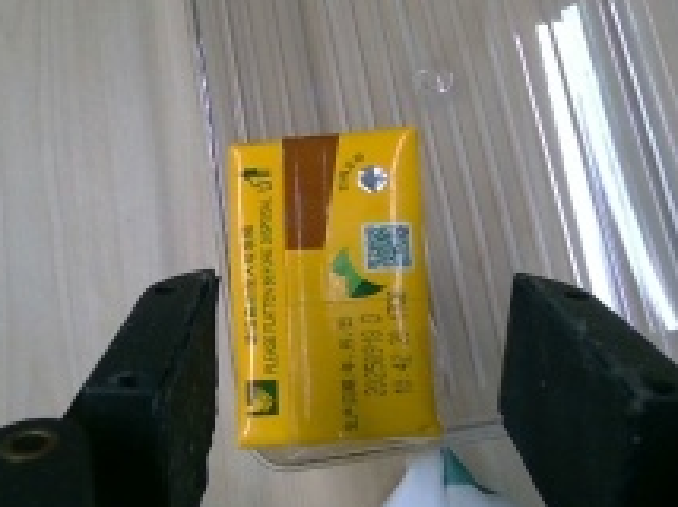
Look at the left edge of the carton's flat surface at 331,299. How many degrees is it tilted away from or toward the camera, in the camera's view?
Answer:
away by 3 degrees
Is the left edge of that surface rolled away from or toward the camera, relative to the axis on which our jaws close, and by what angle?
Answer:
away by 7 degrees
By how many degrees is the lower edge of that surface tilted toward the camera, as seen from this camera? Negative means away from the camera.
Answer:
9
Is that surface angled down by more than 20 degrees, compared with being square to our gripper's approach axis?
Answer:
no
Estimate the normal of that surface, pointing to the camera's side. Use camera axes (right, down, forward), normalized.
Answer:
[-0.04, -0.22, -0.97]
